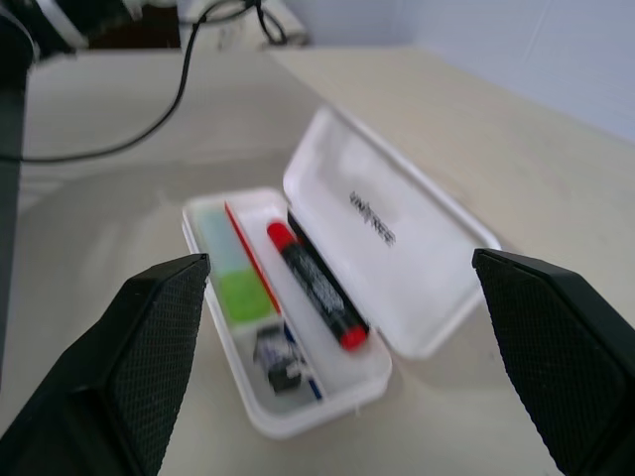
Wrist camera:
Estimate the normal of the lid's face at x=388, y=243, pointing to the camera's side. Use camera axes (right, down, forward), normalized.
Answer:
(-0.77, -0.18, -0.61)
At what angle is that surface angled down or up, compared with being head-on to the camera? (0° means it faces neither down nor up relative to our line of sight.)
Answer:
13 deg up.
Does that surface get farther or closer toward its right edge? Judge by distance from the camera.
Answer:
Closer.
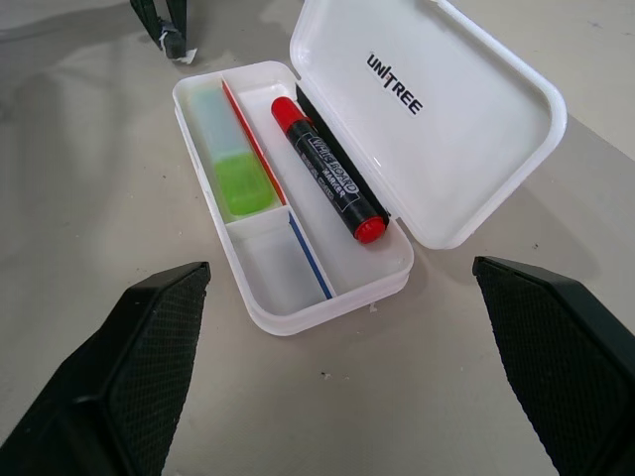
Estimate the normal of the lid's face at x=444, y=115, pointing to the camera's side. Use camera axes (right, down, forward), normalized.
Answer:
(-0.83, -0.01, -0.55)
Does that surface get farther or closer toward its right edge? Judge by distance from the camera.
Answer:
Closer.
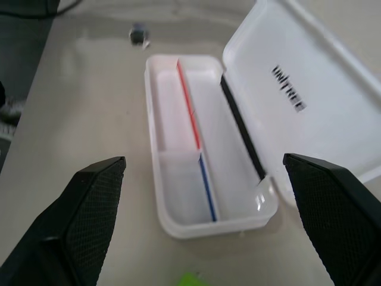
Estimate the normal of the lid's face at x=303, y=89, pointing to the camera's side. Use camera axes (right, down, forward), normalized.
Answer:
(-0.83, -0.22, -0.51)
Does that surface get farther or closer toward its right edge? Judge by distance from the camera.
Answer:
Closer.
